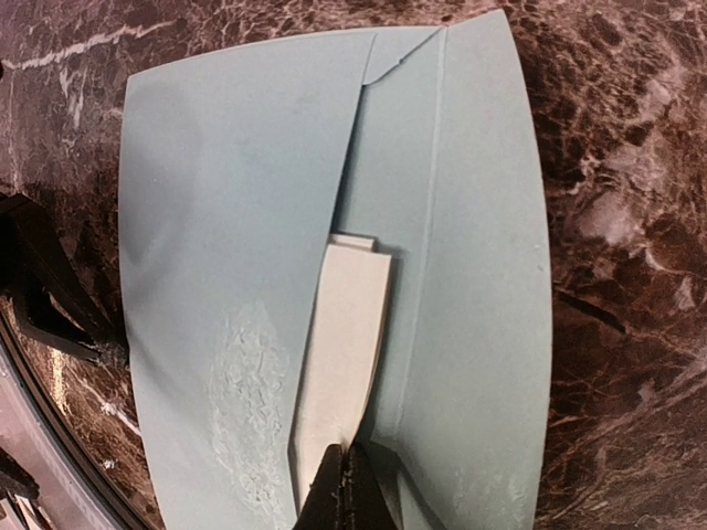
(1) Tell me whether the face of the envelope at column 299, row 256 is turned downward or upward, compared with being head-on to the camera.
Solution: Downward
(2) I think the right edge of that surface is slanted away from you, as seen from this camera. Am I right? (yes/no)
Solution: No
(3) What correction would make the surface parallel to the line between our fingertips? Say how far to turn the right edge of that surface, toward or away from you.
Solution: Turn it 25° away from me
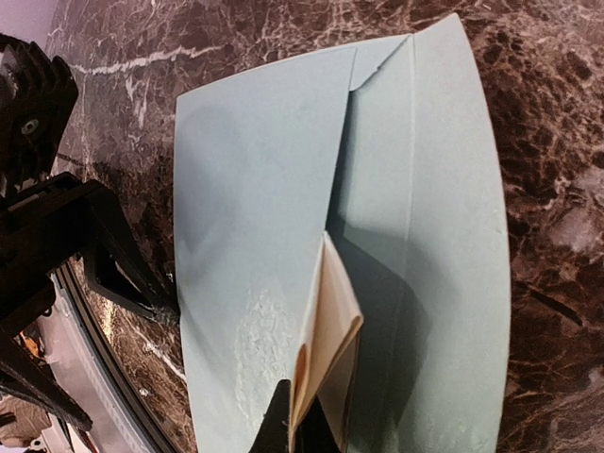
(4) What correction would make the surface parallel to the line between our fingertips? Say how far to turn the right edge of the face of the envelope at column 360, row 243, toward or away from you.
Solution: Turn it 37° away from me
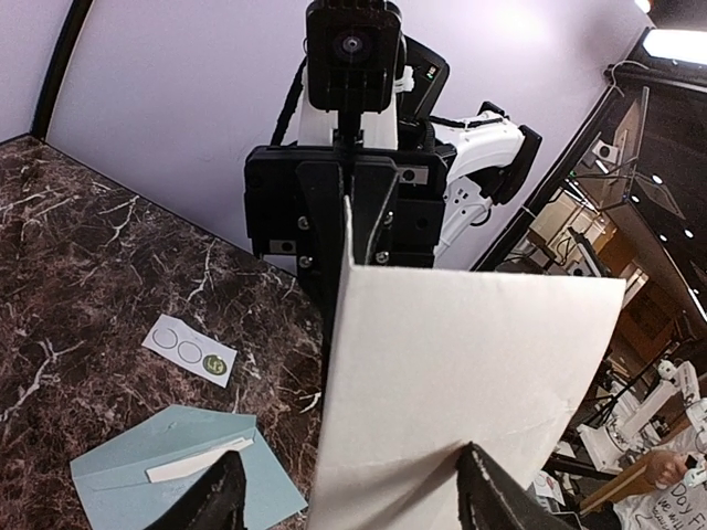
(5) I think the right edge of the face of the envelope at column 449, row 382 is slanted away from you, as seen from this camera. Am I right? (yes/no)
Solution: Yes
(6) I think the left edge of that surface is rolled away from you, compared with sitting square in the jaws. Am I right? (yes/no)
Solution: No
